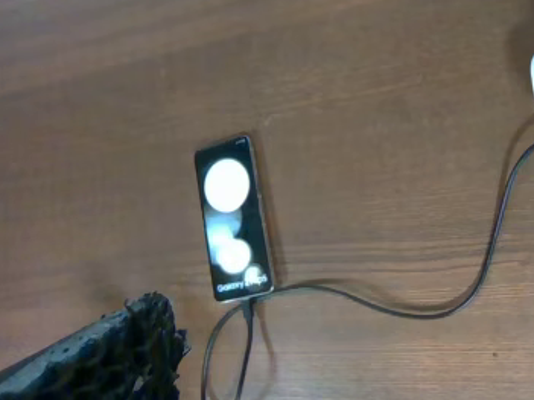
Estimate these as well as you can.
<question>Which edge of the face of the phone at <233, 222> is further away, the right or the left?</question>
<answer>The left edge</answer>
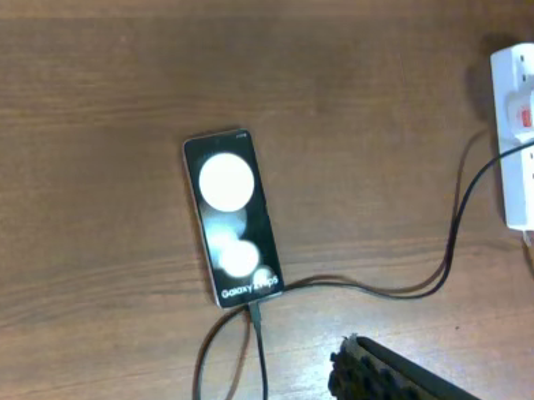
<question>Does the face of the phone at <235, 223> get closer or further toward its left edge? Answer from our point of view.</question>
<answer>Closer</answer>
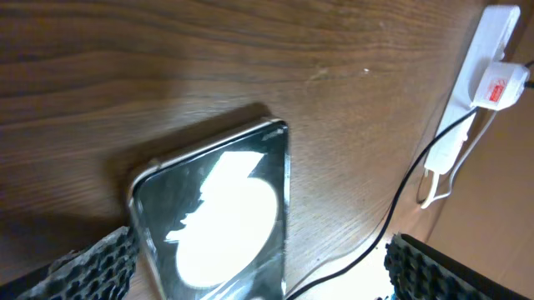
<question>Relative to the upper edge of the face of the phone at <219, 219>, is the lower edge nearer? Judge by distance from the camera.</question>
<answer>No</answer>
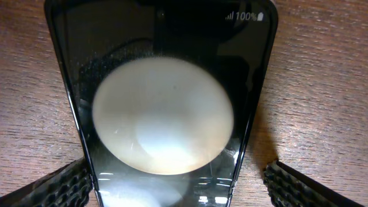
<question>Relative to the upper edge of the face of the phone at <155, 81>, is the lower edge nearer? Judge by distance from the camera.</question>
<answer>No</answer>
